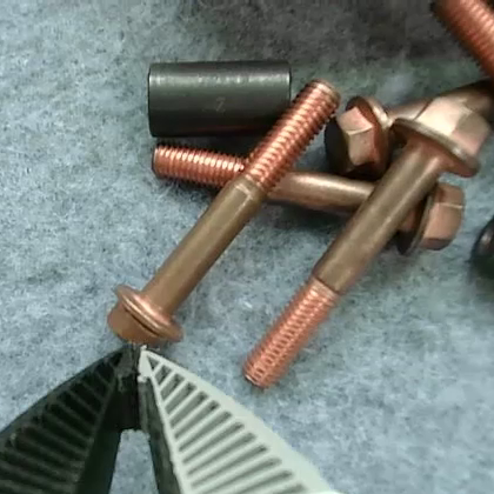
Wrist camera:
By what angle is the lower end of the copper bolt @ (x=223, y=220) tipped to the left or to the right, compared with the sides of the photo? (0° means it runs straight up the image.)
to the left by 39°
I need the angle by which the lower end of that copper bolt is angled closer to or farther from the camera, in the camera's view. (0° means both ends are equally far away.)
closer to the camera by 4°
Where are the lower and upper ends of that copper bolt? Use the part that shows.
(x=124, y=340) and (x=332, y=86)
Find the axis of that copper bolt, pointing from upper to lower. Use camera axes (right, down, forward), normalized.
[-0.63, 0.77, -0.06]
